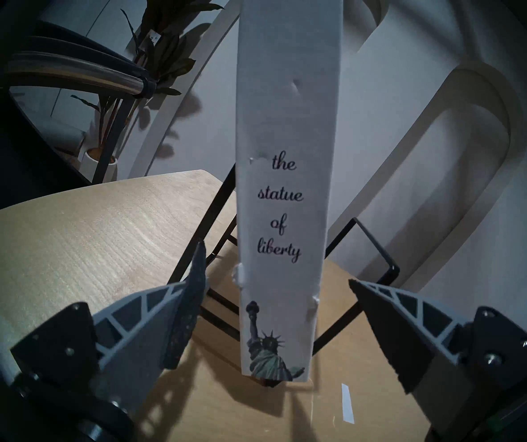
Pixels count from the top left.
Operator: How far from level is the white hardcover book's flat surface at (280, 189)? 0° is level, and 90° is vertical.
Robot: 90°
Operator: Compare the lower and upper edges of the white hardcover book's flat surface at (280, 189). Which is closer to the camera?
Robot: upper
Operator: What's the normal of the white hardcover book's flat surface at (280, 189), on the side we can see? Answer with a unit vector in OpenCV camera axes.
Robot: (-0.15, 0.31, -0.94)
